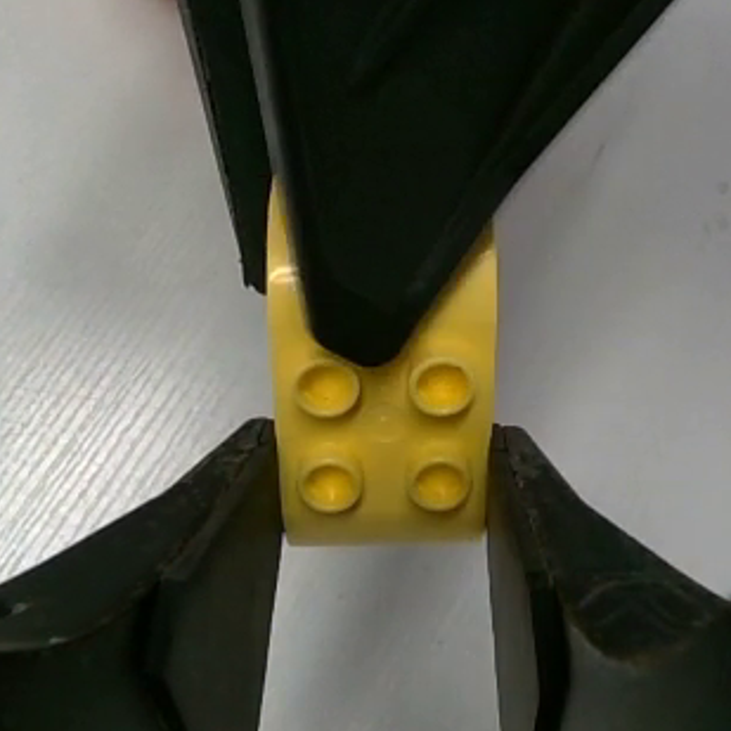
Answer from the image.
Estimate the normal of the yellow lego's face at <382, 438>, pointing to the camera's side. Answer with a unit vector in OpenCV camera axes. (-0.01, 0.38, -0.92)
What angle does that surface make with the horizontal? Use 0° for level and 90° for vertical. 37 degrees
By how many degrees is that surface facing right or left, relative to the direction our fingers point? right by 3 degrees
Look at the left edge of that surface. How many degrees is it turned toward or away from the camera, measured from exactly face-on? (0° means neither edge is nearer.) 0 degrees
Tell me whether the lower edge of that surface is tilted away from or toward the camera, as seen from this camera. away
